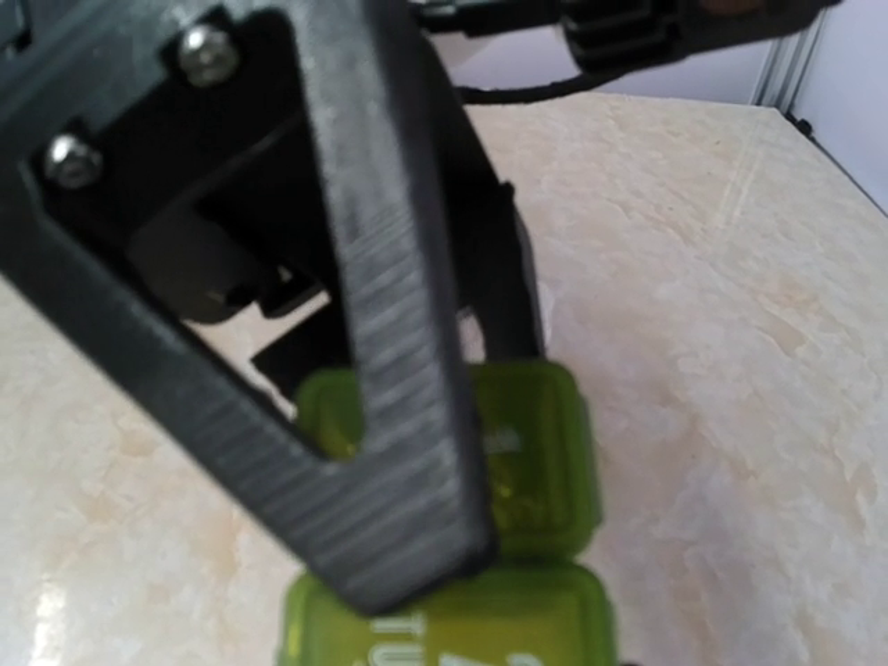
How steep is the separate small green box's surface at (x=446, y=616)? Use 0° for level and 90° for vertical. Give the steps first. Normal (right, down, forward): x=0.02, y=-0.64, z=-0.77
Up: x=0.10, y=-0.72, z=-0.68
Result: 8°
